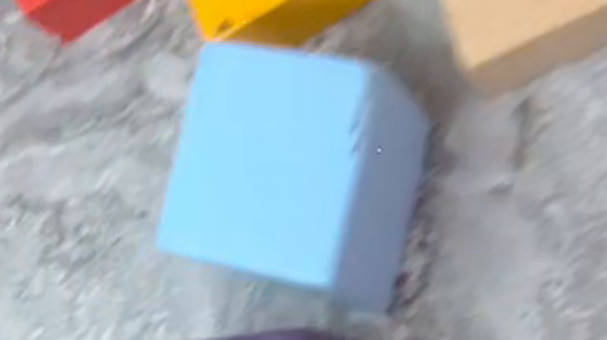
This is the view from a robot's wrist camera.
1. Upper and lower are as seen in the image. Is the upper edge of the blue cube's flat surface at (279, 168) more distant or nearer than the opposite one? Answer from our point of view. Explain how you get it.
Normal (right, down, forward): x=-0.35, y=-0.22, z=-0.91
Result: more distant
